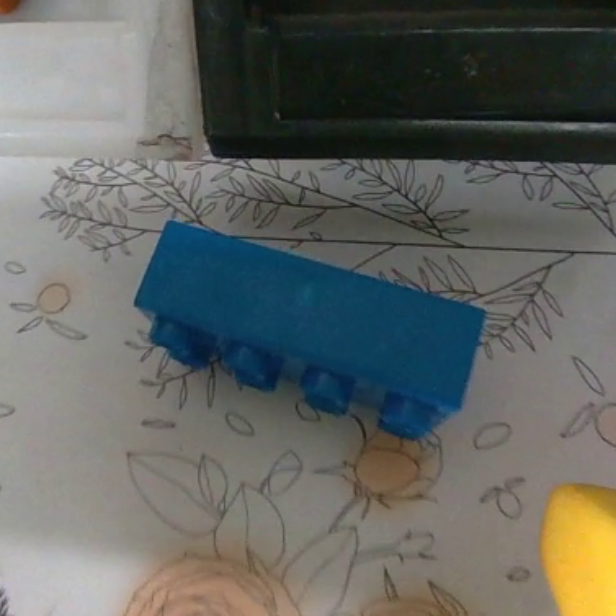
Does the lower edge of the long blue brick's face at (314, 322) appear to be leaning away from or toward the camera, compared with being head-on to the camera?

Toward.

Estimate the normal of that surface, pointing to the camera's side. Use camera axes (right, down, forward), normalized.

(-0.07, -0.25, -0.97)

